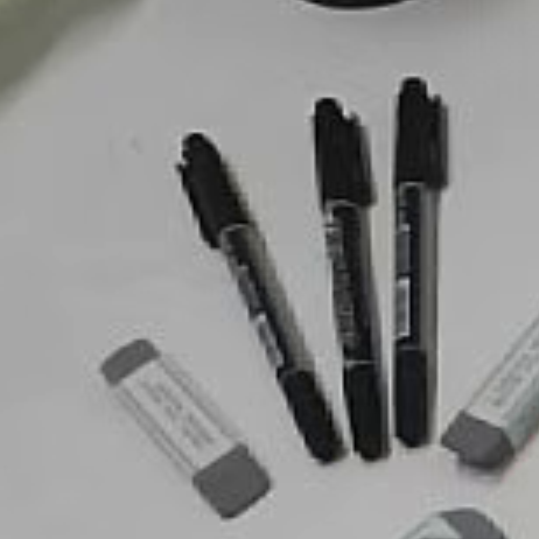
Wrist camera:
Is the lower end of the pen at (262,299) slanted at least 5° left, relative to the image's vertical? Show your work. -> Ends: lower (334,458); upper (187,136)
Result: no
